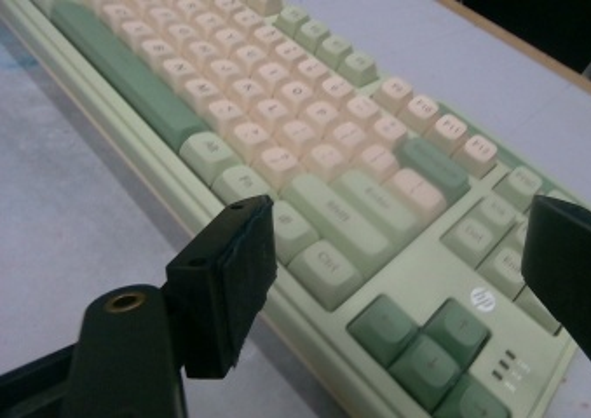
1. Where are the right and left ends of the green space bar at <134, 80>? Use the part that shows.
<194, 140> and <55, 4>
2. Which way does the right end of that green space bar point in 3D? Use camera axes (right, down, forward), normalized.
x=0.65, y=0.63, z=-0.43
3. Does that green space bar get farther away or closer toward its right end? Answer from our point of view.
Closer.
